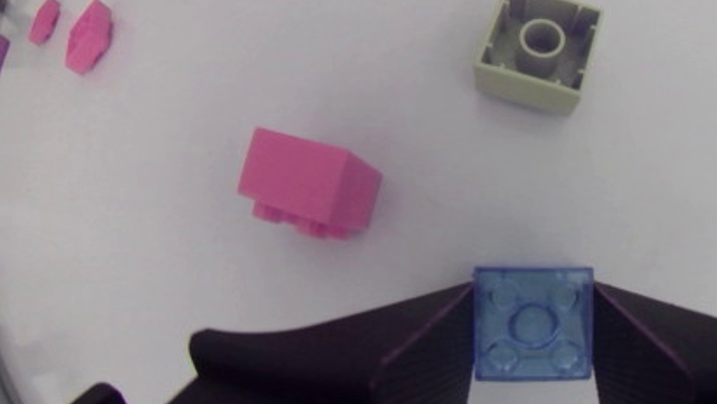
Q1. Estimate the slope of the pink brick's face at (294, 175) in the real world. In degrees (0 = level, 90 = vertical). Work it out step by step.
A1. Normal (right, down, forward): (-0.32, -0.11, -0.94)
Up: (-0.34, -0.12, -0.93)
Result: 1°.

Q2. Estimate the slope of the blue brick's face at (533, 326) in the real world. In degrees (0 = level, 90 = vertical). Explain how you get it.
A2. Normal (right, down, forward): (-0.44, -0.14, -0.89)
Up: (-0.34, -0.12, -0.93)
Result: 7°.

